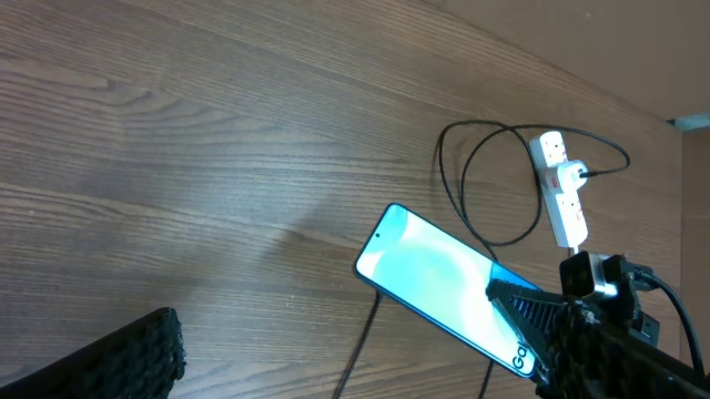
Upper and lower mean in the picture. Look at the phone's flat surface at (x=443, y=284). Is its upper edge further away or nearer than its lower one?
Further away.

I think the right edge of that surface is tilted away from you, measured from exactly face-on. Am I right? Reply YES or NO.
YES

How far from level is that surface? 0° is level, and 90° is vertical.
25°.

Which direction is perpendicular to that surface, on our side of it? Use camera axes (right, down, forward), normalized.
[0.18, -0.42, -0.89]

